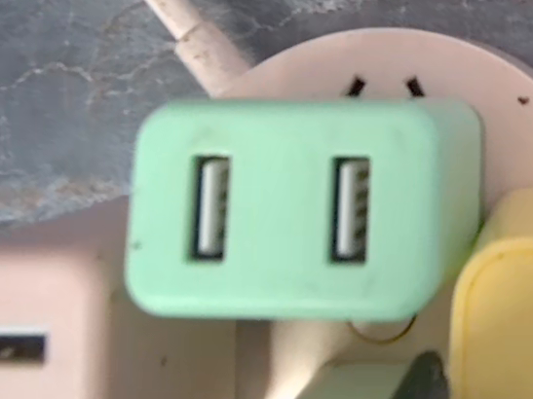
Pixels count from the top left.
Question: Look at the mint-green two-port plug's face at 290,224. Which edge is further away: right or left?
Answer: Left.

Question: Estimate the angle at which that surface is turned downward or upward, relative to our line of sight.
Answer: Down by 8°.

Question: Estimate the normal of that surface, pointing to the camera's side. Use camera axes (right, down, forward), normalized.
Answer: [-0.37, 0.09, -0.92]

